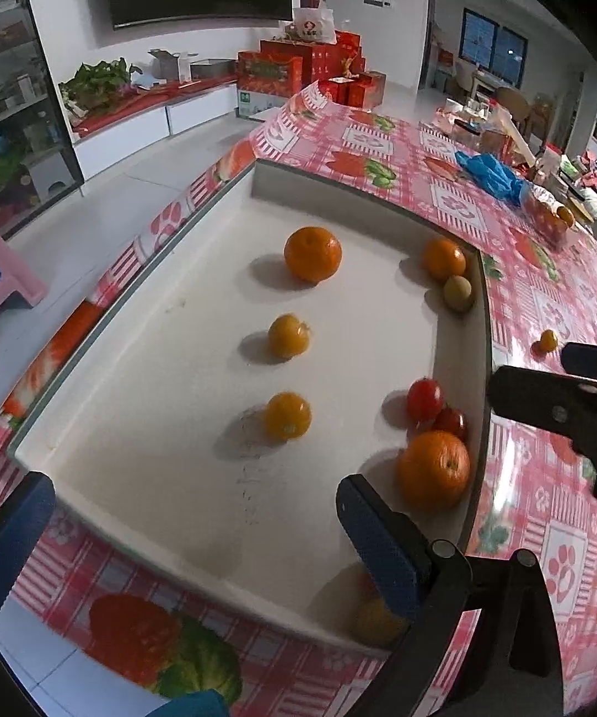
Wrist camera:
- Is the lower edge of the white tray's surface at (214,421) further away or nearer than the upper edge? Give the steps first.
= Normal (right, down, forward): [0.19, -0.52, -0.83]
Result: Nearer.
